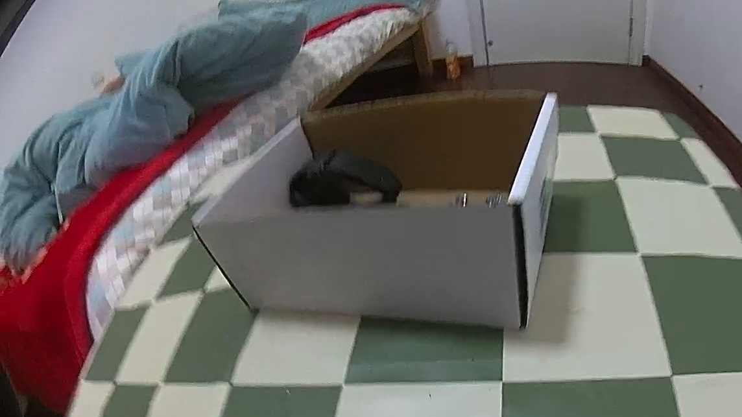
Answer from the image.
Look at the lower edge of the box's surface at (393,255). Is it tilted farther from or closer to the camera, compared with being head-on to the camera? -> Farther from the camera.
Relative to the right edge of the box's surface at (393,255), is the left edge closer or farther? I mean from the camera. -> Farther.
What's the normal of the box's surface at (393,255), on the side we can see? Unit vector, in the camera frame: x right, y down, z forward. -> [-0.39, 0.59, -0.71]
